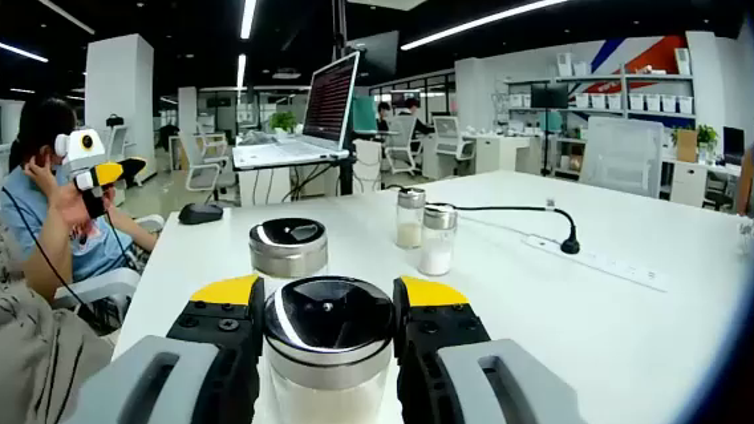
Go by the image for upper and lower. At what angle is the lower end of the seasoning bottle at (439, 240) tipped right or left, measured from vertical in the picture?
5° left
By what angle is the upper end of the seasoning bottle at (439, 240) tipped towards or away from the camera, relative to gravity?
3° away
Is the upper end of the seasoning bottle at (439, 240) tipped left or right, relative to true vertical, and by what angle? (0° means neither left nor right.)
1° left
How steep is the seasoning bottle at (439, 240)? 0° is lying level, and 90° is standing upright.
87°
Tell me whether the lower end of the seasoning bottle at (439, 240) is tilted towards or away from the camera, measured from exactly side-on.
away
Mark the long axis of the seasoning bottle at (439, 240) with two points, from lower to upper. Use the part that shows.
(435, 275) and (441, 205)
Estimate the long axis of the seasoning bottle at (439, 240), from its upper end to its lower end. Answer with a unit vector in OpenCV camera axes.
(0.00, 0.96, 0.27)
